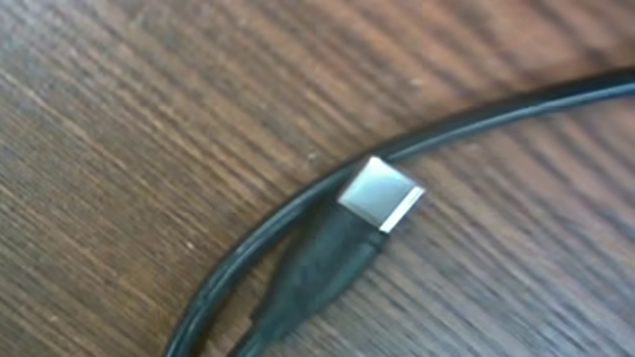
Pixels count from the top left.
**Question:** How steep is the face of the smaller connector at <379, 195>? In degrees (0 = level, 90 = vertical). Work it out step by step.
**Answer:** Normal (right, down, forward): x=0.19, y=0.03, z=-0.98
Up: x=0.18, y=0.16, z=-0.97
Result: 8°

